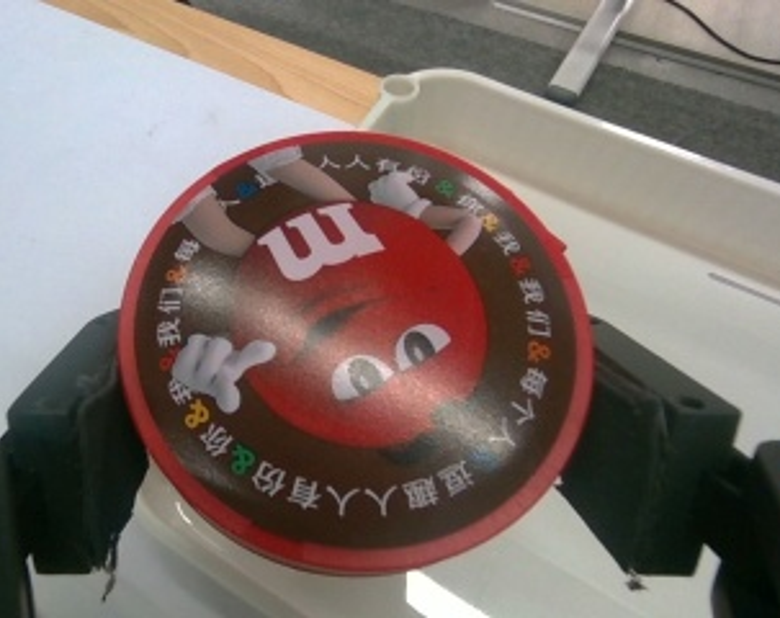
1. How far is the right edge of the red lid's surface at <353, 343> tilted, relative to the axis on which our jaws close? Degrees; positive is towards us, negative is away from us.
1
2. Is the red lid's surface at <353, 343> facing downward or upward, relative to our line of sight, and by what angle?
21 degrees up
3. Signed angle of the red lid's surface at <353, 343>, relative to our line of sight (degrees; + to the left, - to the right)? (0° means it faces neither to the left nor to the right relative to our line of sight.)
-6
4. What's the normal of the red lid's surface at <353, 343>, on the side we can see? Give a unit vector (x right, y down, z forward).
[0.15, -0.41, -0.90]
